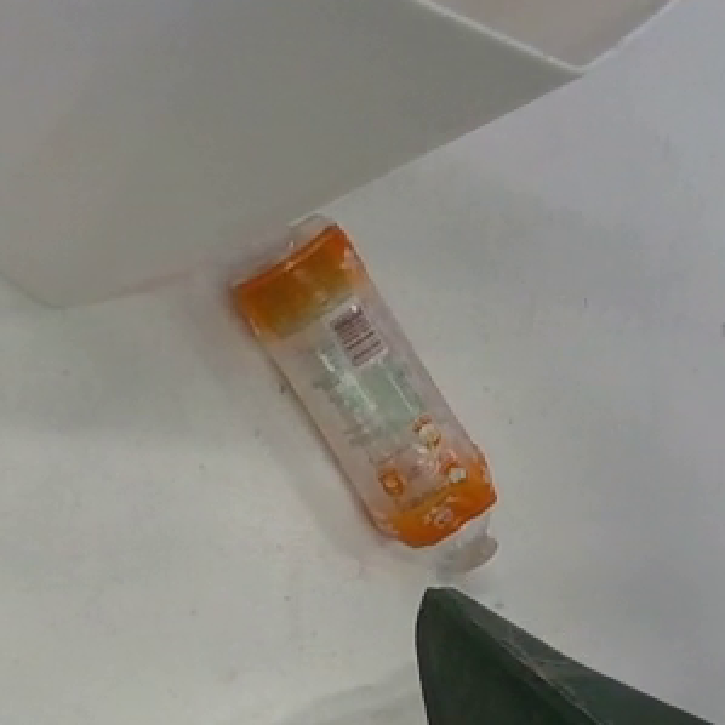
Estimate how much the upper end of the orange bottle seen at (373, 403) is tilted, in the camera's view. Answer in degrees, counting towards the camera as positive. 13
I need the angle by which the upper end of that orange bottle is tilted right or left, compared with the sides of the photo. 32 degrees left
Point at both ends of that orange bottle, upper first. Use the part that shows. (271, 242) and (475, 566)
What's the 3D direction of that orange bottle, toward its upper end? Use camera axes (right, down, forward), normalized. [-0.53, -0.83, -0.17]
